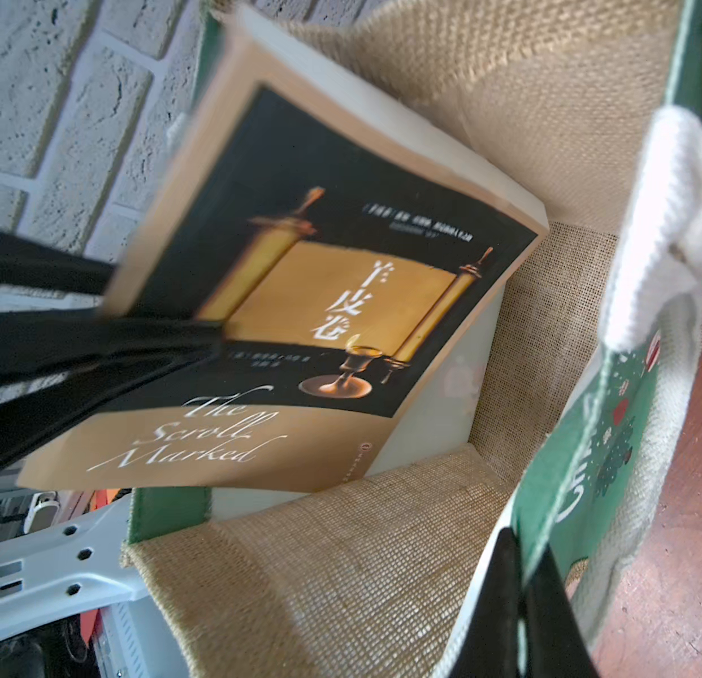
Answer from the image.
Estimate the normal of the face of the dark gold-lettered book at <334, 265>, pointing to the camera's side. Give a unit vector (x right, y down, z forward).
x=0.25, y=0.76, z=-0.60
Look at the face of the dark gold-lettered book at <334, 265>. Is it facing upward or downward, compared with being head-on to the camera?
downward
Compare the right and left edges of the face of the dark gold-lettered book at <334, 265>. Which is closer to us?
the left edge
